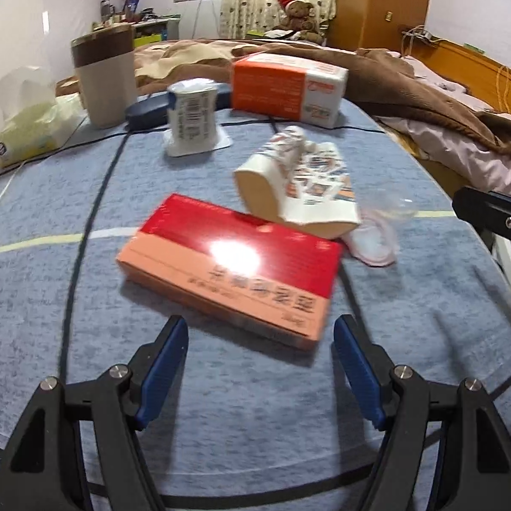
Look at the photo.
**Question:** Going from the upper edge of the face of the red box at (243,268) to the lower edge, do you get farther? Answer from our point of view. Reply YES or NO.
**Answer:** NO

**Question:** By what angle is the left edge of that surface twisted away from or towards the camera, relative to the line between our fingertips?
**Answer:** 4 deg towards.

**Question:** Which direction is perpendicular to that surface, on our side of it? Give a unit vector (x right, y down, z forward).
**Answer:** (0.07, -0.59, -0.80)

